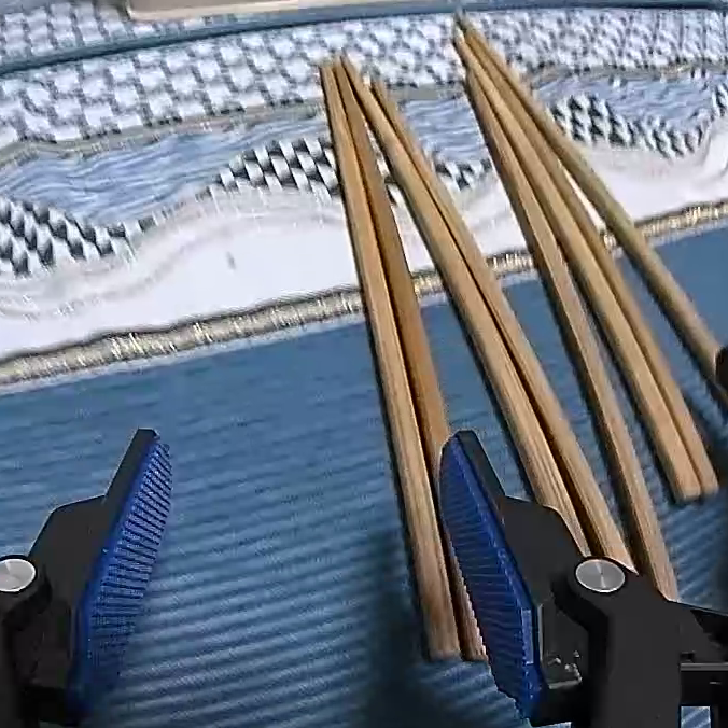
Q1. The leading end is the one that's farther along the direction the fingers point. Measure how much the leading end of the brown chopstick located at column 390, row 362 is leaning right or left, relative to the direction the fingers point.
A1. 6° left

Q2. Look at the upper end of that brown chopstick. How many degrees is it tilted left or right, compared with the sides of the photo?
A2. 11° left

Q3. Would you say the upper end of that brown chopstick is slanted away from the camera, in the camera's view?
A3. yes

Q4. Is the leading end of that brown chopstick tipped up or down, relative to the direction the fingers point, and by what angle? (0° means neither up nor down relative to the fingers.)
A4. 34° up

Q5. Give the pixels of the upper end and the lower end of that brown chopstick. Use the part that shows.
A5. column 325, row 66 and column 445, row 659

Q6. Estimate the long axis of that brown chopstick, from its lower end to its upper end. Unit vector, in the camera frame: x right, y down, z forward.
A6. (-0.15, -0.83, 0.54)

